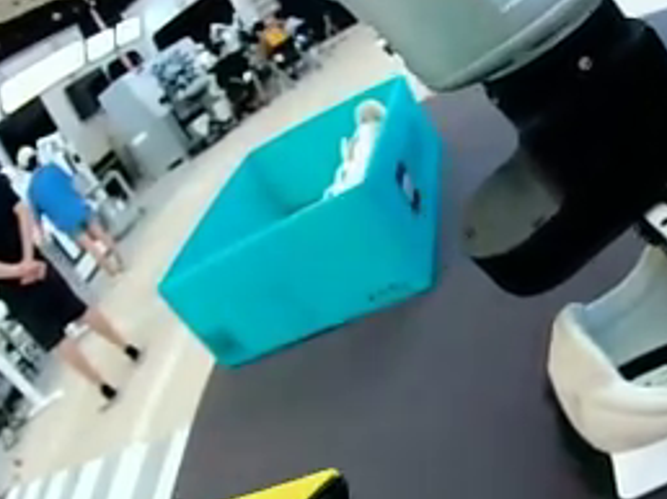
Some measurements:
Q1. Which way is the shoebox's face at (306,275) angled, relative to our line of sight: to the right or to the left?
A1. left

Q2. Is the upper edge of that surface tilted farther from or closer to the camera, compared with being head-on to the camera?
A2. closer

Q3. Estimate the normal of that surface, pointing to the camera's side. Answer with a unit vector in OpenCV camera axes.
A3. (-0.15, 0.58, -0.80)

